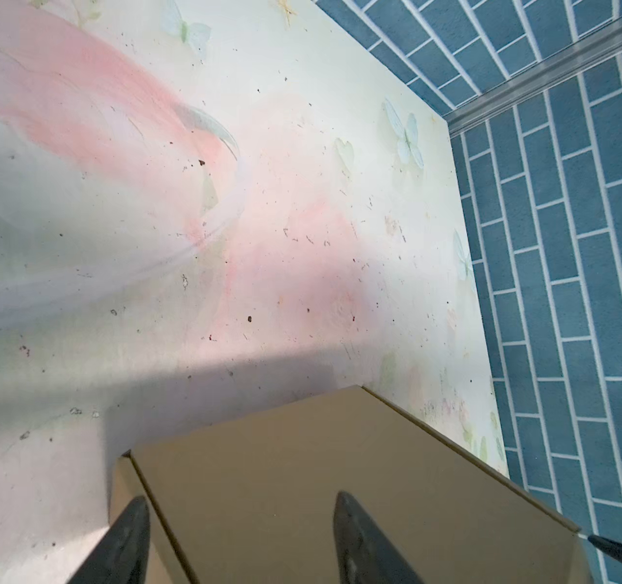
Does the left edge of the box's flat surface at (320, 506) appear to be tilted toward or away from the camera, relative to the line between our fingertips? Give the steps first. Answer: Normal (right, down, forward): x=0.27, y=-0.95, z=-0.17
Line between the fingertips: x=0.97, y=0.01, z=0.22
Result: toward
